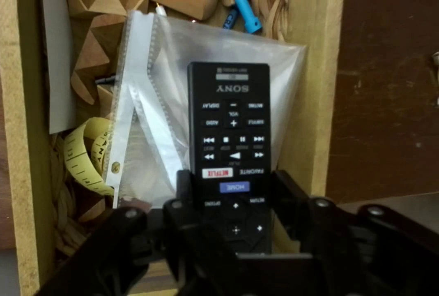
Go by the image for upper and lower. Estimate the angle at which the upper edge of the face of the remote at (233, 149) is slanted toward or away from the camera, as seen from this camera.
0°
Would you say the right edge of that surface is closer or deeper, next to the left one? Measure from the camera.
deeper
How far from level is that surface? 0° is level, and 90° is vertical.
10°
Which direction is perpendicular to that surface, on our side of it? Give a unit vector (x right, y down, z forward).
[0.32, 0.00, -0.95]
